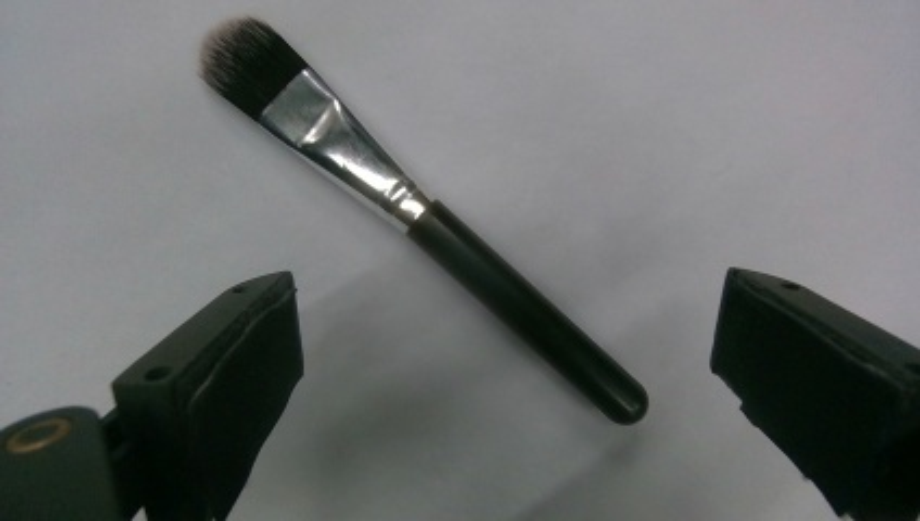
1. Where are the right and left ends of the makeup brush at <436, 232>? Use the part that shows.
<643, 415> and <211, 33>
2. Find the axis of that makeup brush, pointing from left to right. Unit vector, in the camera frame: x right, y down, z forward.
(0.75, 0.66, -0.04)
